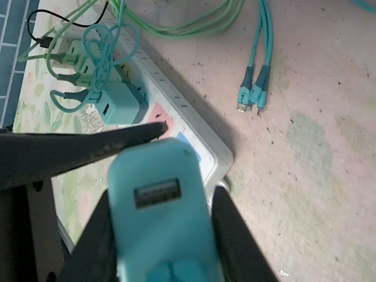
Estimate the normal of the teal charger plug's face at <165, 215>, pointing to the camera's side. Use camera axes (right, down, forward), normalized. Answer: (0.16, 0.05, -0.99)
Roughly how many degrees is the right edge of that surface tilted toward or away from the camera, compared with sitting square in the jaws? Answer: Away by 3 degrees
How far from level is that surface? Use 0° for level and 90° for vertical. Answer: 50 degrees
